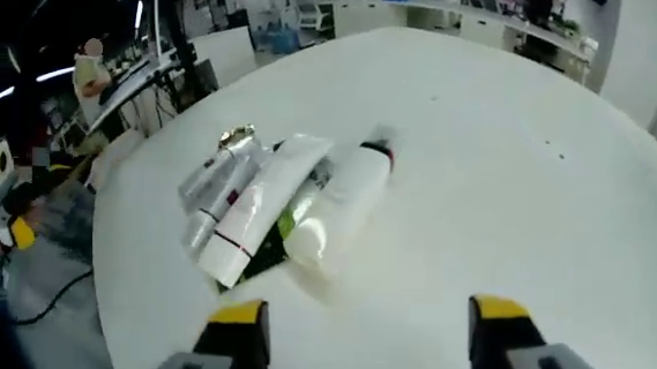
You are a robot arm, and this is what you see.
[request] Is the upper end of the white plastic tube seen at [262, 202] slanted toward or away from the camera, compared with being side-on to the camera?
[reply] Away from the camera
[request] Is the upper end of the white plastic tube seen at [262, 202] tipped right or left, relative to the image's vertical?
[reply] Right
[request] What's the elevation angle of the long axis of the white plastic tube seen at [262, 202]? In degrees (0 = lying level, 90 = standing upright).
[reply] 2 degrees
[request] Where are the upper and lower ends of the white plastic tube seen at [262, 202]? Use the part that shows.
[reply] [319, 132] and [212, 276]
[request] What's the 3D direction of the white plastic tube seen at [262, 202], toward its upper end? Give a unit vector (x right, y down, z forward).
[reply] x=0.43, y=-0.68, z=0.59
